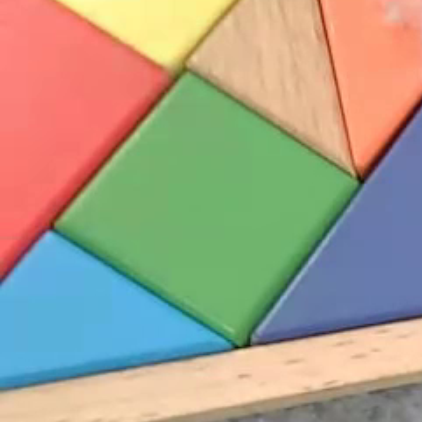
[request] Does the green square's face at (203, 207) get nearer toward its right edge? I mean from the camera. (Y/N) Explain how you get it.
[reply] Normal (right, down, forward): [-0.19, -0.42, -0.89]
Result: Y
